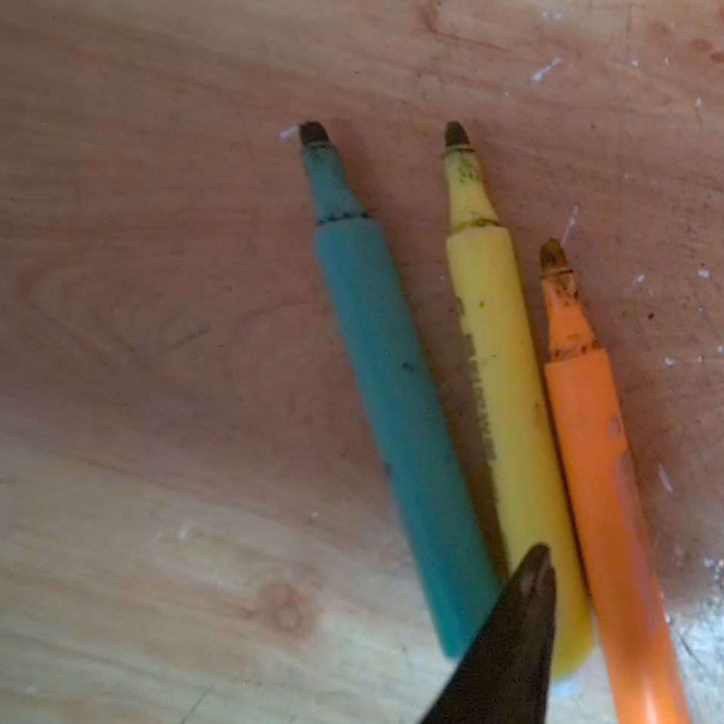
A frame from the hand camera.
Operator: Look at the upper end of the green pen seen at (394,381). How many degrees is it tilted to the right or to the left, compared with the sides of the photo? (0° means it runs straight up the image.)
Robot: left by 18°
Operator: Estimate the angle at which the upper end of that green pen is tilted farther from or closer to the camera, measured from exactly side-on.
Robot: farther by 3°
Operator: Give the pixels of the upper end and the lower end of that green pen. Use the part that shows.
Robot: (312,121) and (479,643)
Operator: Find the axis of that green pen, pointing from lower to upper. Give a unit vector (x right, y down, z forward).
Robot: (-0.31, -0.95, 0.10)
